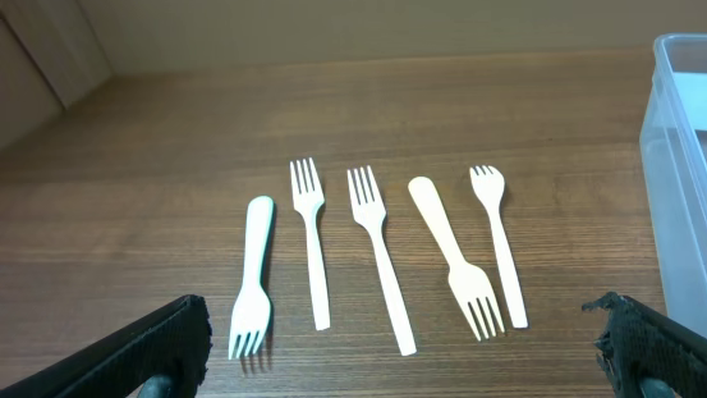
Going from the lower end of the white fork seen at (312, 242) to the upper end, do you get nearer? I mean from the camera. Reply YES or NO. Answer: NO
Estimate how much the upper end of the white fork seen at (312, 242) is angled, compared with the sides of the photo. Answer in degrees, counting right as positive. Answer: -7
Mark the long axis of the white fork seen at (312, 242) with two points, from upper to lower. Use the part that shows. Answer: (303, 158) and (323, 329)
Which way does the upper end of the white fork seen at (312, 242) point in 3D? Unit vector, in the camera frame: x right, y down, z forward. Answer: [-0.16, -0.65, 0.75]
